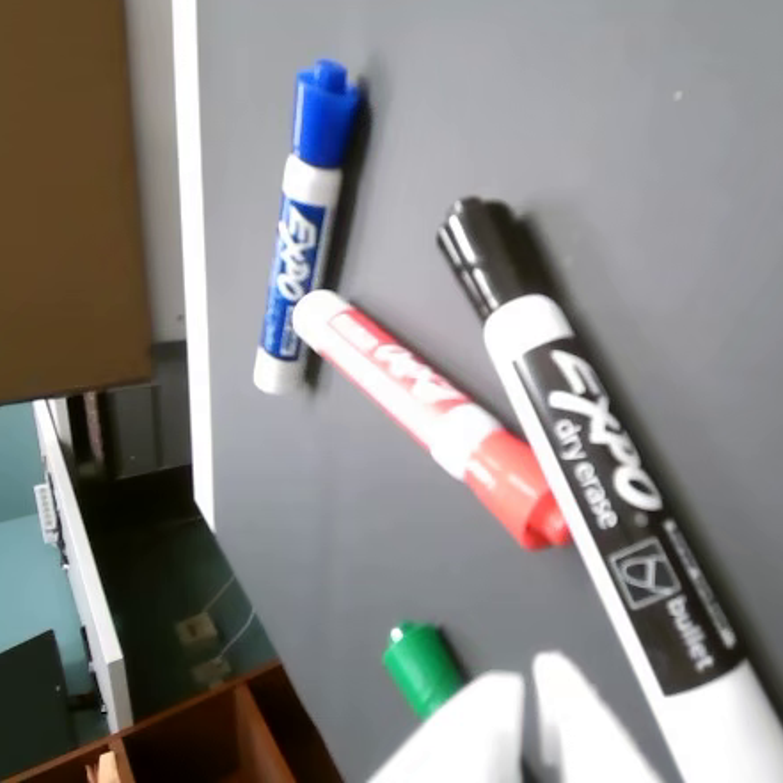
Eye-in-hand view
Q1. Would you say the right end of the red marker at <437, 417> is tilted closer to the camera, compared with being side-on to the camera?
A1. yes

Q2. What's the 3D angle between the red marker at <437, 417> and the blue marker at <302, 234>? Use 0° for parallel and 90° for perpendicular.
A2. 71°

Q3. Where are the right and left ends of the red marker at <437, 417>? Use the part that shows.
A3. <573, 535> and <301, 299>

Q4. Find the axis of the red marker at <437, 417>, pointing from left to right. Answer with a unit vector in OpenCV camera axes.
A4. x=0.48, y=0.43, z=-0.77

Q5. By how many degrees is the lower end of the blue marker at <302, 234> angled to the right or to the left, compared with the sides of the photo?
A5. to the left by 12°

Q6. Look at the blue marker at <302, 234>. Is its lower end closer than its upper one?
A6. no

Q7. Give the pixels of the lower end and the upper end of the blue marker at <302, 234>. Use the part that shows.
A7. <269, 393> and <337, 62>

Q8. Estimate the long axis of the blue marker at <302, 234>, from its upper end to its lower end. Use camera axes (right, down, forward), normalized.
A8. x=-0.26, y=0.70, z=0.66

